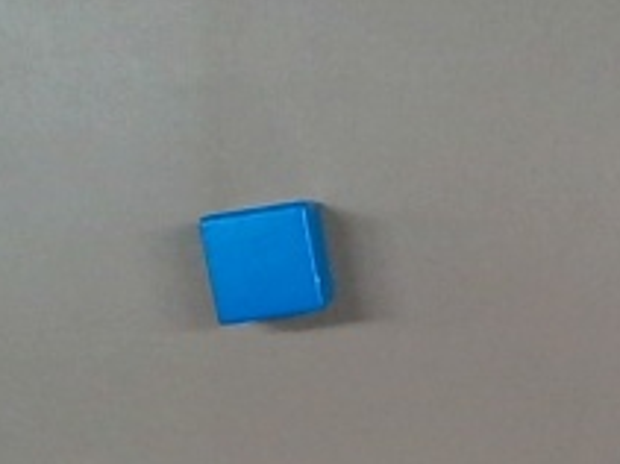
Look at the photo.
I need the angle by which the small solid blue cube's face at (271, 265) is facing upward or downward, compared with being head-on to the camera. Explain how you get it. Normal (right, down, forward): (-0.15, 0.06, -0.99)
Result: 5 degrees downward
